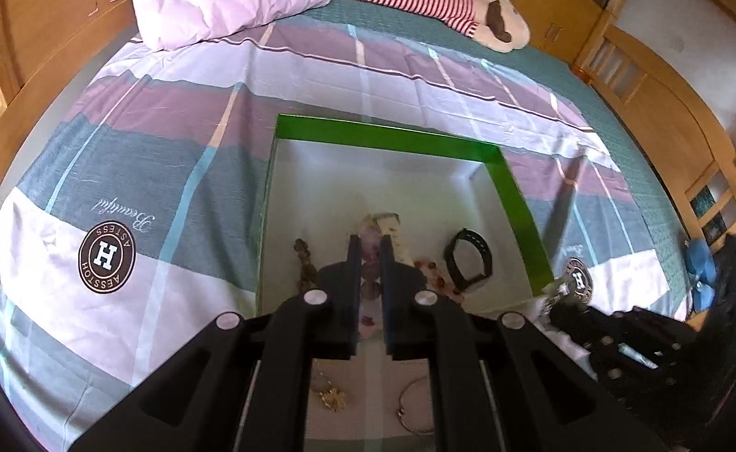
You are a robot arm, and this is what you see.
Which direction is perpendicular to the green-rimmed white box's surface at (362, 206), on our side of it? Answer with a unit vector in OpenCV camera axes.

(0.26, -0.47, -0.84)

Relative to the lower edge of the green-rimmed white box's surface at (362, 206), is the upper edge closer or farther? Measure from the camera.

Farther

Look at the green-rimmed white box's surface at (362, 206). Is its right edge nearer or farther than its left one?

Farther

